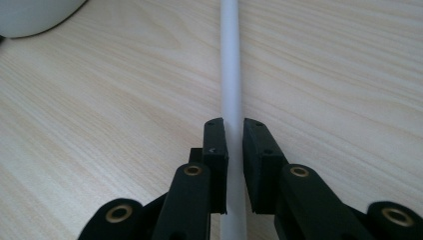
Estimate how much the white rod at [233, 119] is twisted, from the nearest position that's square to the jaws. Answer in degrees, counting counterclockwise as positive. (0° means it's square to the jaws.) 1
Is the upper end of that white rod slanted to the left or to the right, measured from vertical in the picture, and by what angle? 3° to the left
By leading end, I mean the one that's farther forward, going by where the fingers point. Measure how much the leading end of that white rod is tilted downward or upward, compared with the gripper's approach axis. 51° upward
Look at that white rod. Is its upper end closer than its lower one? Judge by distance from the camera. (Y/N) N
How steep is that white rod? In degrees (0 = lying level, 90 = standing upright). 4°
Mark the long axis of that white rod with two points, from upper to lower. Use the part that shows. [227, 0] and [239, 239]
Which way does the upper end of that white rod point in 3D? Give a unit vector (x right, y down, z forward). (-0.01, -0.93, 0.36)
